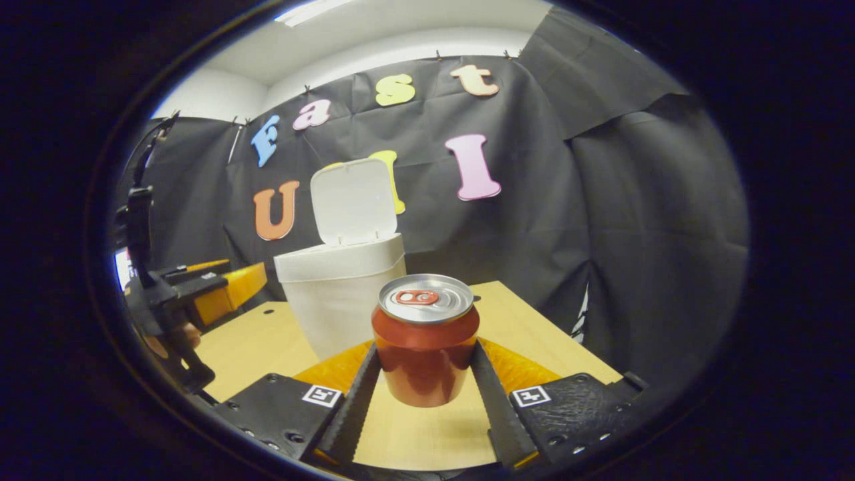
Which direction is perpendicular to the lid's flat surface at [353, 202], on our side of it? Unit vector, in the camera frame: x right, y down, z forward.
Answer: (-0.01, 0.17, -0.99)
